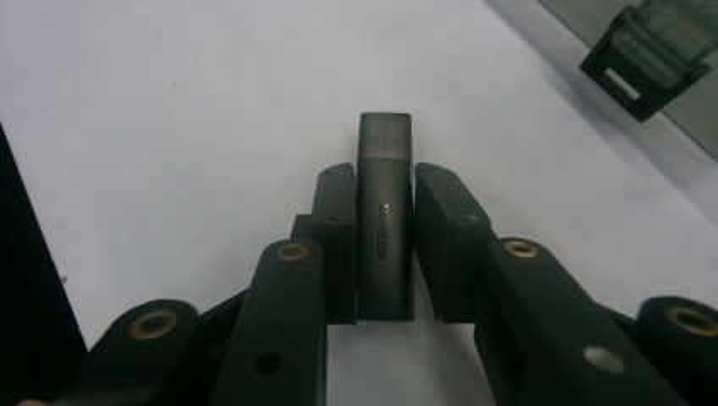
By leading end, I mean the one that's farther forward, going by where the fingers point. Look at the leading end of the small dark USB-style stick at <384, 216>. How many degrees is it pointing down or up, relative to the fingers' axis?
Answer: Up by 58 degrees
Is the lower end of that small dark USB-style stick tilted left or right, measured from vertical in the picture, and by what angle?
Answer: Right by 1 degree
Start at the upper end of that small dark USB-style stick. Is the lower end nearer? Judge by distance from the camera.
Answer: Yes
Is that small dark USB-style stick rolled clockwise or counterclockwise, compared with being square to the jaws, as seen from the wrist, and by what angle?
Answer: 0 degrees
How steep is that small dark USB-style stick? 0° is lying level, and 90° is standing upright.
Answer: 2 degrees
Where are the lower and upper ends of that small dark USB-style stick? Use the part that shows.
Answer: <386, 320> and <383, 113>
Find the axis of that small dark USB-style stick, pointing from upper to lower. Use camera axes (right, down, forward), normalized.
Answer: x=0.00, y=0.97, z=-0.25
